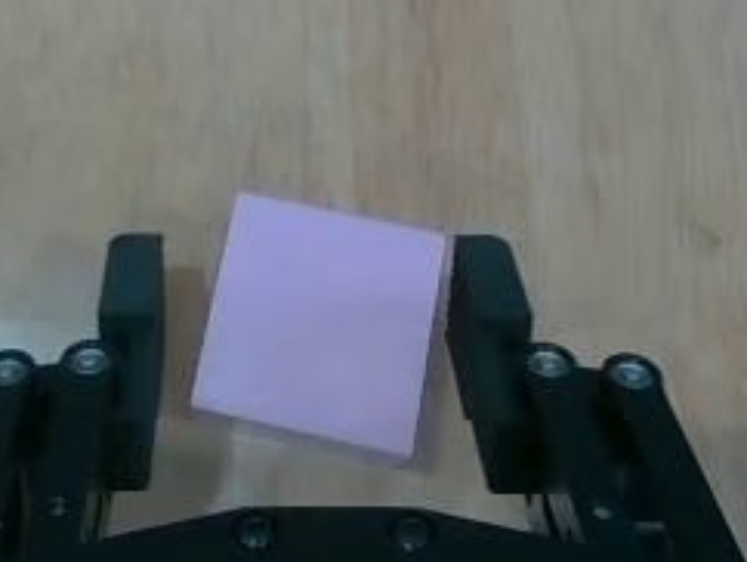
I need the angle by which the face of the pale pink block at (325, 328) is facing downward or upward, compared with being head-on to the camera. up by 8°
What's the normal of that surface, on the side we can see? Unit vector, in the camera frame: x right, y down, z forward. x=0.07, y=-0.18, z=-0.98
